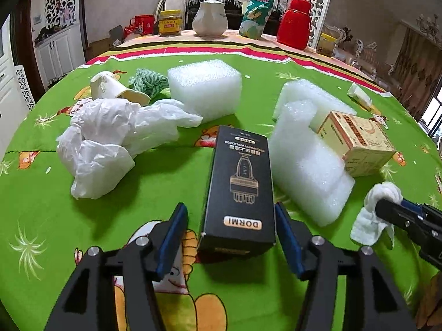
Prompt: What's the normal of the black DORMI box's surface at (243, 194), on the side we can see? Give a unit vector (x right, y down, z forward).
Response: x=0.19, y=-0.60, z=-0.77

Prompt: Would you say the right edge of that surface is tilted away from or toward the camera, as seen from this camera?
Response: Away from the camera

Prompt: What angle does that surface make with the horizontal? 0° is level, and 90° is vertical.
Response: 6 degrees

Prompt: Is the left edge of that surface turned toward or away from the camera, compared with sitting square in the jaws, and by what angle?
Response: 13 degrees toward the camera

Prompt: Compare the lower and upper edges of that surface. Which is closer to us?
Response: The lower edge

